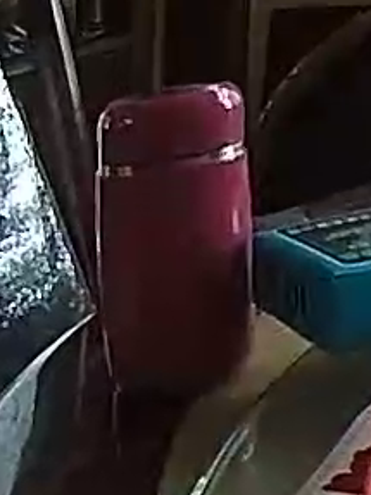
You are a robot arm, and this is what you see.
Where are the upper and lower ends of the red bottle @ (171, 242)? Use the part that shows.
(169, 89) and (181, 397)
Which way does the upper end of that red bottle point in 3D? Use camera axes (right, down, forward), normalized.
[-0.10, -0.98, -0.15]
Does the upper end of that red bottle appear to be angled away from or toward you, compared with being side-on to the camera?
Toward me.
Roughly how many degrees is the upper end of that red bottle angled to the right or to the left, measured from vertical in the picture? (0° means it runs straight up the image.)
To the left by 2°.
